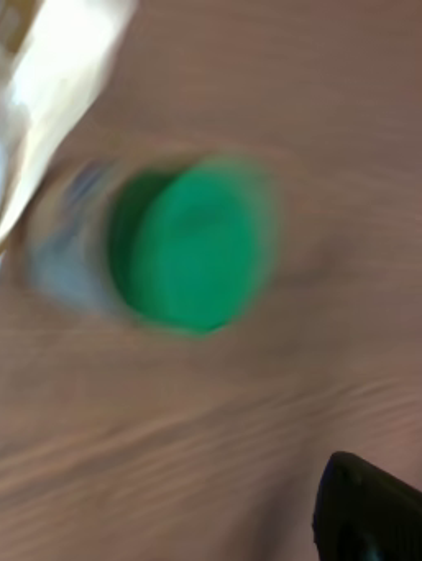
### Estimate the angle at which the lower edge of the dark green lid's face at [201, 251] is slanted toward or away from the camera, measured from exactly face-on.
away by 9°

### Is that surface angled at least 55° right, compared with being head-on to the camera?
nope

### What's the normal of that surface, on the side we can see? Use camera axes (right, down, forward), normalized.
(0.73, 0.15, -0.67)

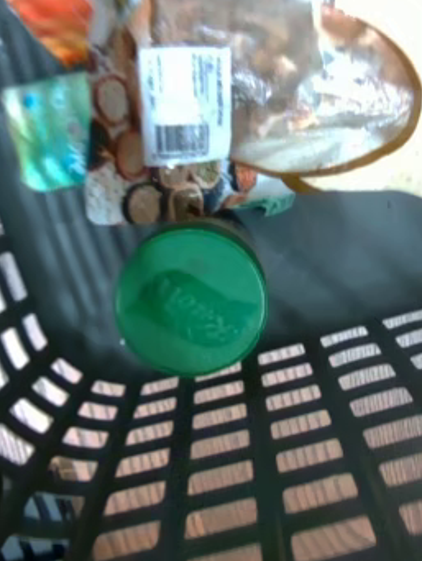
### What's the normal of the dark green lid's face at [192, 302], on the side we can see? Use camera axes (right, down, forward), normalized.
(-0.05, 0.21, -0.98)

